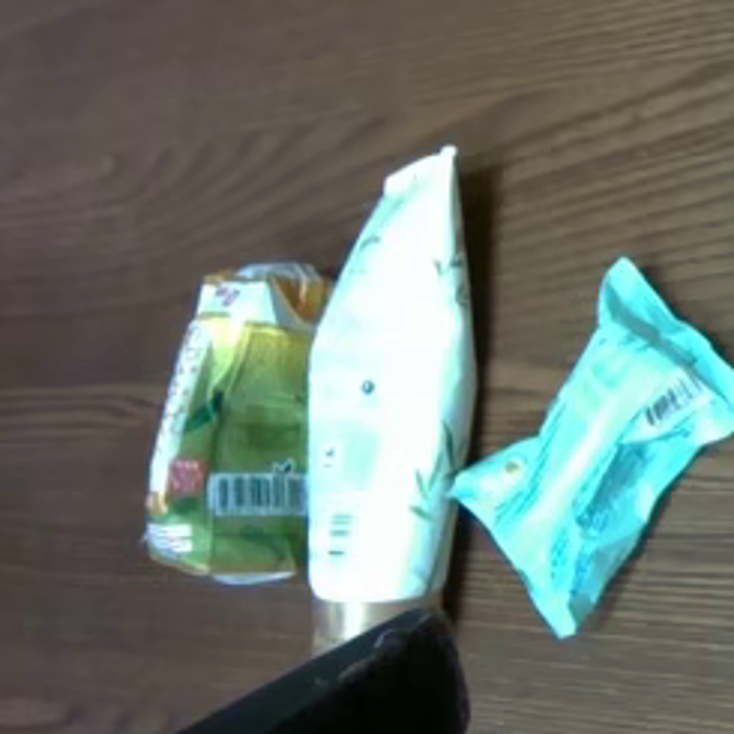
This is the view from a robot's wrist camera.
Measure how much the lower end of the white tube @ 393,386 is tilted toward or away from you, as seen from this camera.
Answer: Toward me by 1 deg
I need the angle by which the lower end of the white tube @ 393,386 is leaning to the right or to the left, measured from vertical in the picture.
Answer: To the left by 6 deg
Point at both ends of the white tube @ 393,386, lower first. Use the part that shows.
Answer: 368,643 and 418,143
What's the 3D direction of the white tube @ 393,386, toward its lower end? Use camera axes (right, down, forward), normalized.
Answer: x=-0.08, y=1.00, z=-0.02
